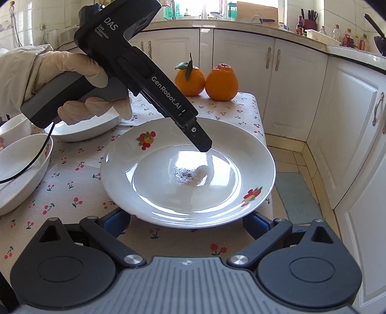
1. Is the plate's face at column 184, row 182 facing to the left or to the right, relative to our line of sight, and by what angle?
0°
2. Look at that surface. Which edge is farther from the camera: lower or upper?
upper
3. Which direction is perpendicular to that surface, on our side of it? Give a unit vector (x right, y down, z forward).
(0.03, -0.78, -0.63)
